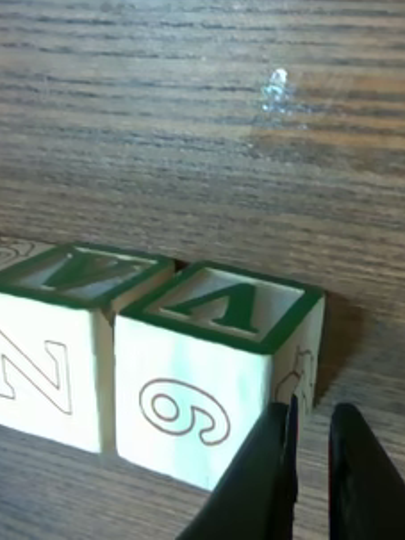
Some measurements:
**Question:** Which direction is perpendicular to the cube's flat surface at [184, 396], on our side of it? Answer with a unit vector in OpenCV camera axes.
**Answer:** (-0.47, 0.30, -0.83)

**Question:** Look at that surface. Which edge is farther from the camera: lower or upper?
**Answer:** lower

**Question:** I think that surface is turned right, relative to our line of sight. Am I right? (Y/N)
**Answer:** N

